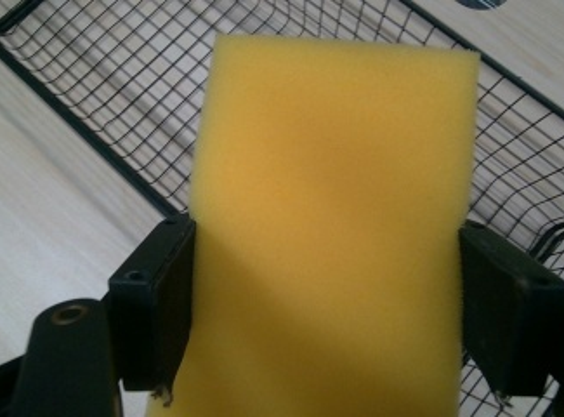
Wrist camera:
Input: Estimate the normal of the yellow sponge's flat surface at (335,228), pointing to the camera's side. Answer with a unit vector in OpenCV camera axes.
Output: (-0.08, -0.05, -1.00)
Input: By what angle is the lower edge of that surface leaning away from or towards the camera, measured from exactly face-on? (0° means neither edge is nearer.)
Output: 0 degrees
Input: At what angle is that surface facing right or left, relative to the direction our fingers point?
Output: left by 6 degrees
